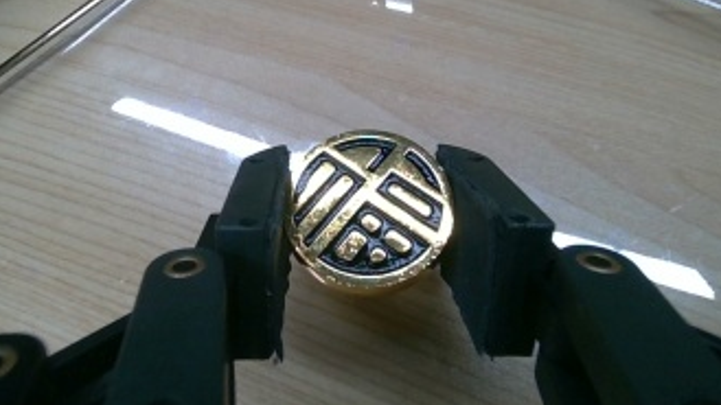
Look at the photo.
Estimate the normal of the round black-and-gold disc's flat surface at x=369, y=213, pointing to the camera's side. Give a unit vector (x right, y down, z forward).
[-0.04, -0.35, -0.94]
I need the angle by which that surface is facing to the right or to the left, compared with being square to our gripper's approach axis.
left by 10 degrees
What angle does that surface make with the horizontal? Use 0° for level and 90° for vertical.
3 degrees
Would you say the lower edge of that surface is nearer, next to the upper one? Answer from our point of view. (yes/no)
yes
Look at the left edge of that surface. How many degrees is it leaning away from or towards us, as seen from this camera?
away by 1 degree
